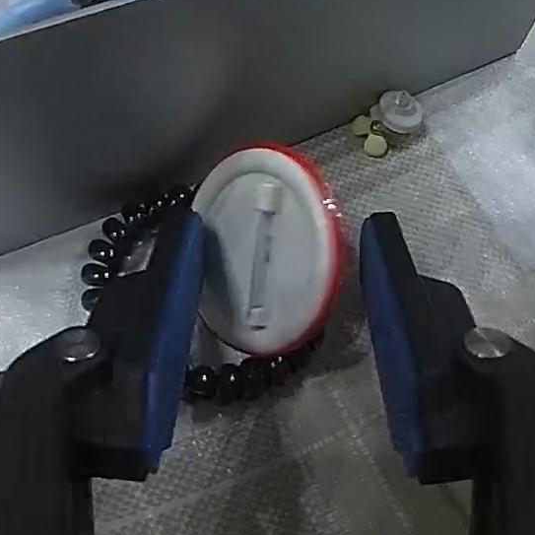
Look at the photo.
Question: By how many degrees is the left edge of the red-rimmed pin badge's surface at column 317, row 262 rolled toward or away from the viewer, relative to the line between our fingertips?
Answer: Away by 12 deg.

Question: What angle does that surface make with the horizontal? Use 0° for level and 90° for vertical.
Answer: 28 deg.

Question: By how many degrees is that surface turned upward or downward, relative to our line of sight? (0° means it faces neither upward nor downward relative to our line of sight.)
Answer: Up by 3 deg.

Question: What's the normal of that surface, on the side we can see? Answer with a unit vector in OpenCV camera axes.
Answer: x=-0.21, y=-0.04, z=-0.98

